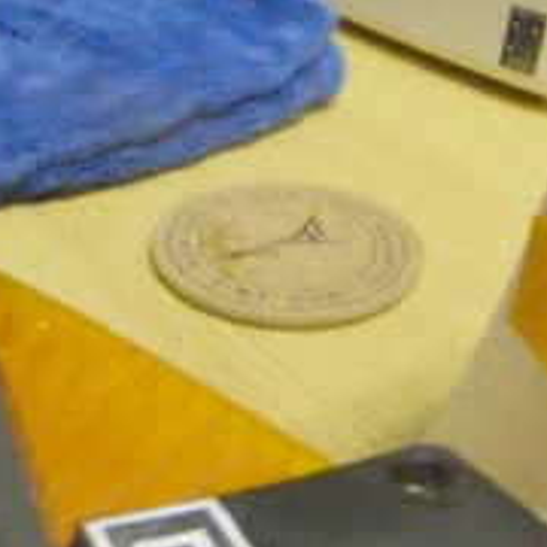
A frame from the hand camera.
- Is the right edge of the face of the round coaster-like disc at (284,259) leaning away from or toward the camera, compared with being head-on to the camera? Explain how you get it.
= Normal (right, down, forward): [0.17, -0.79, -0.59]
Result: away
